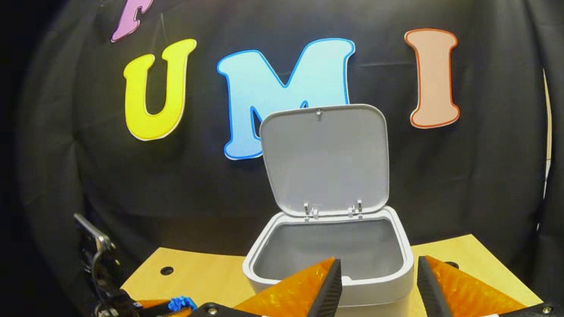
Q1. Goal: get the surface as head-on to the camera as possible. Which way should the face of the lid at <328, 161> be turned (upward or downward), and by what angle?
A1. turn it up by 22 degrees

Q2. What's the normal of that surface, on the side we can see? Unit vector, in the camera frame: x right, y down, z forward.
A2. [-0.26, 0.36, -0.90]

